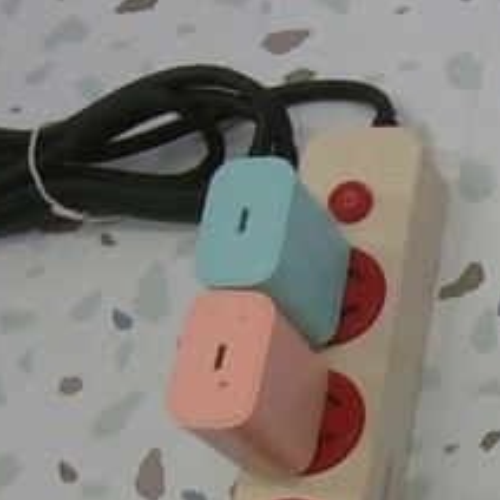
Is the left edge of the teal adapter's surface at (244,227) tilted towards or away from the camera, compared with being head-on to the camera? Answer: away from the camera
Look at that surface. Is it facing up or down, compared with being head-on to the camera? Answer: up
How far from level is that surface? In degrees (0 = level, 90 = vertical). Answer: 2°
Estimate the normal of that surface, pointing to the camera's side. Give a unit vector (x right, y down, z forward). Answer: x=-0.48, y=-0.49, z=-0.73
